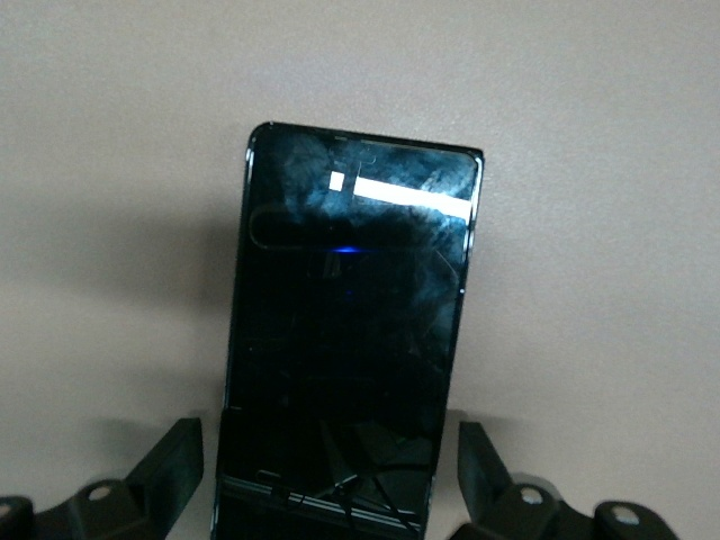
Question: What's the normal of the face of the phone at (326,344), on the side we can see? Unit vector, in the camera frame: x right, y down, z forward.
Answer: (0.00, 0.11, -0.99)

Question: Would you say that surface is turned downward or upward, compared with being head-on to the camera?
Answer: downward

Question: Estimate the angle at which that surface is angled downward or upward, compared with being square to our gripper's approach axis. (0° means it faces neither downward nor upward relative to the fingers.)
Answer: 0 deg

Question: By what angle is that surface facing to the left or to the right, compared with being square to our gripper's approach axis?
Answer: 0 deg

